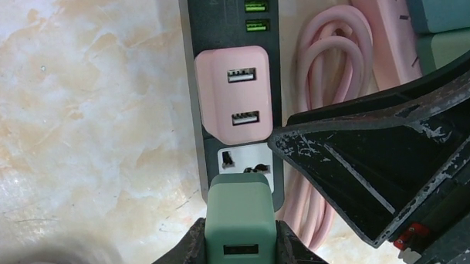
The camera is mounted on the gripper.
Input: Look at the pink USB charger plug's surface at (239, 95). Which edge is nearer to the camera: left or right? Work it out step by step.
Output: Normal (right, down, forward): (0.23, 0.18, -0.96)
Result: left
